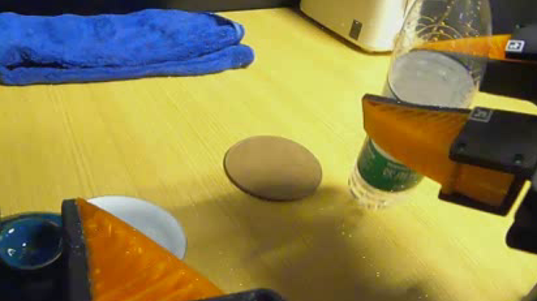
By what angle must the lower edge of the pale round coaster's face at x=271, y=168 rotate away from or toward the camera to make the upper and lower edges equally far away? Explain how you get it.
Normal (right, down, forward): (0.27, -0.74, -0.62)
Result: turn it away from the camera by 47°
